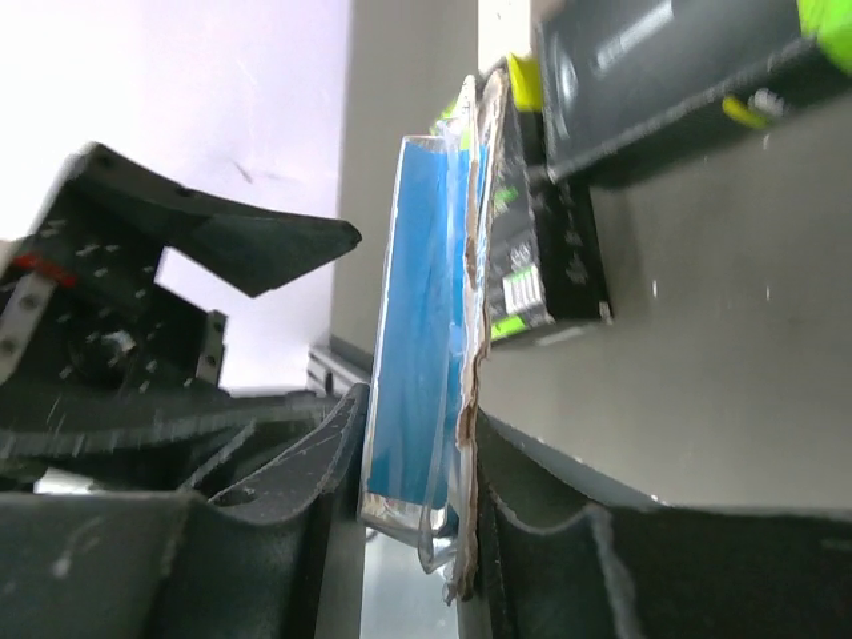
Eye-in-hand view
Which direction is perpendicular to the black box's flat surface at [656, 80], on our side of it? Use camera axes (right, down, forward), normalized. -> x=-0.87, y=-0.01, z=-0.49
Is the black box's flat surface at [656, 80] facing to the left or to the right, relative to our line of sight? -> Left.
